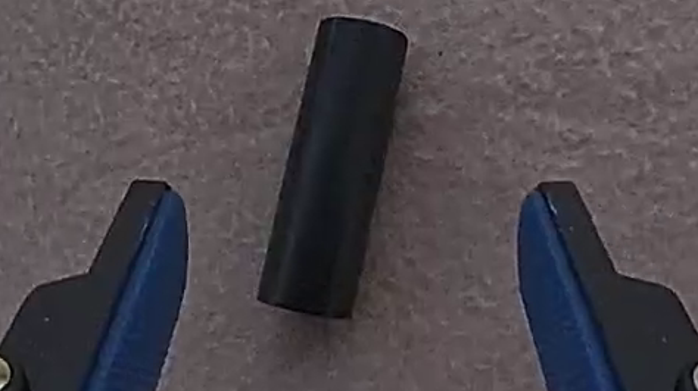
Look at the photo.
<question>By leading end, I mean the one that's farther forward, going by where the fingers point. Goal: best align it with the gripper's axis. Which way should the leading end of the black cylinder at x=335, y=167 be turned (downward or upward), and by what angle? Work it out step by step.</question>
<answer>Ends: upper x=364, y=18; lower x=305, y=315
Axis, lower to upper (right, down, forward): [0.19, -0.98, 0.04]
Fingers: [0.00, -0.48, 0.88]
Result: turn it down by 59 deg</answer>
